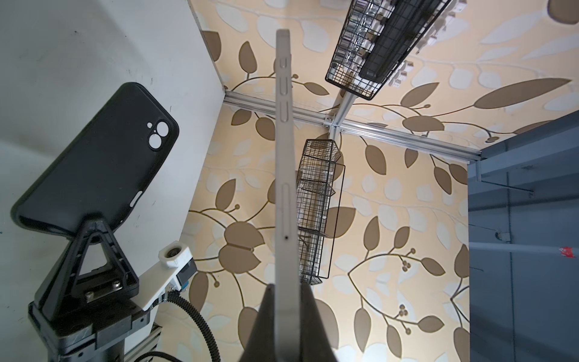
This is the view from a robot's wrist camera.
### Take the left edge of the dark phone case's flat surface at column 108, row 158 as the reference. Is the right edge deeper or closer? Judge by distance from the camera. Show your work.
Normal (right, down, forward): [0.81, 0.40, -0.43]
Result: Deeper

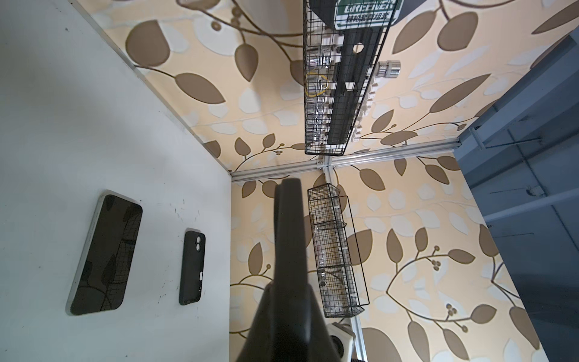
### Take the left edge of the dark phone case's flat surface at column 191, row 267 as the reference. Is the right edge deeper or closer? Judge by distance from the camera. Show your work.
Normal (right, down, forward): [0.99, -0.14, -0.09]
Result: Deeper

